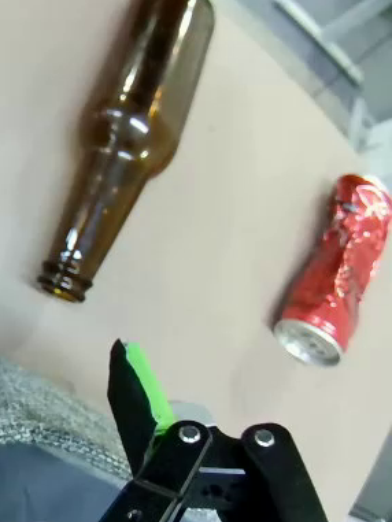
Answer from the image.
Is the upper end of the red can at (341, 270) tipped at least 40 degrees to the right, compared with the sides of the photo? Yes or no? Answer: no
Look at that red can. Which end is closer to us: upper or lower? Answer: the lower end
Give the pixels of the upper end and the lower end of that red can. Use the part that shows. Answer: (374, 179) and (299, 358)
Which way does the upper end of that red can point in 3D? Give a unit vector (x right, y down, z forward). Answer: [0.50, -0.77, 0.40]
